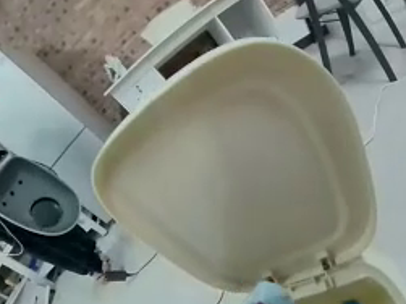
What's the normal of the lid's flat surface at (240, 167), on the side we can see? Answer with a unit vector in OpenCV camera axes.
(-0.03, 0.55, -0.84)
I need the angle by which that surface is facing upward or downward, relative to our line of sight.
37 degrees downward
